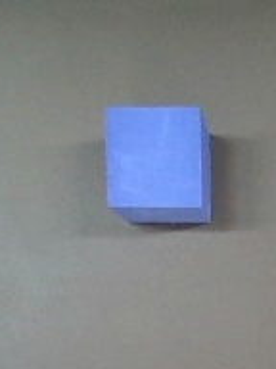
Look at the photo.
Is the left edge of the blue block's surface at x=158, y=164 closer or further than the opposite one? further
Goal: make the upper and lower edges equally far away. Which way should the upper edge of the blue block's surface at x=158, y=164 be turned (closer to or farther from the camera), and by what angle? turn it 10 degrees closer to the camera
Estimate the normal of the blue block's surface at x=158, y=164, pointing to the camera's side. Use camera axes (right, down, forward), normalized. [-0.16, -0.15, -0.97]
